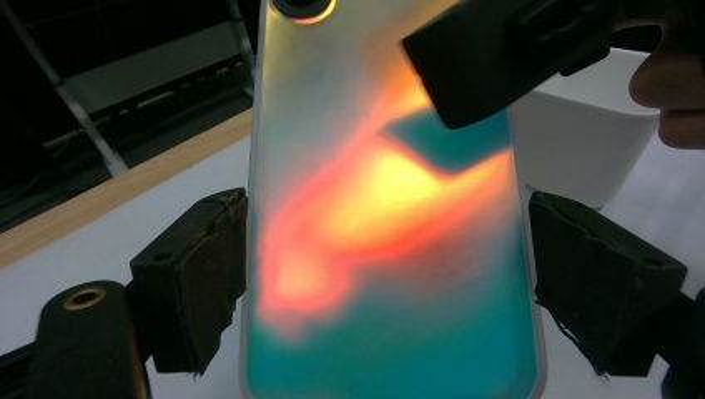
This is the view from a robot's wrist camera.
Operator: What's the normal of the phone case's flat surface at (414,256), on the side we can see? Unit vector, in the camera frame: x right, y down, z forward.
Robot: x=-0.04, y=-0.19, z=-0.98
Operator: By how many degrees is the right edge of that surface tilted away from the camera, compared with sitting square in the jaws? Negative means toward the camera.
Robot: -3
